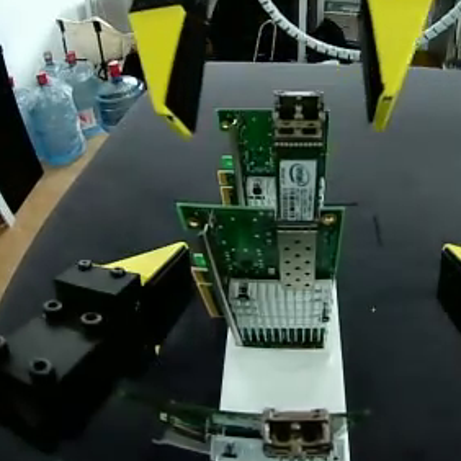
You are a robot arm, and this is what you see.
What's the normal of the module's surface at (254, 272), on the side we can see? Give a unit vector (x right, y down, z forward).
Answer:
[-0.16, 0.70, -0.70]
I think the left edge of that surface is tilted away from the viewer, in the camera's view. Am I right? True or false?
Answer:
true
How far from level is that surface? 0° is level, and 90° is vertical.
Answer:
85°
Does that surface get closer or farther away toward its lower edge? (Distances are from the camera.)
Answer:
farther away
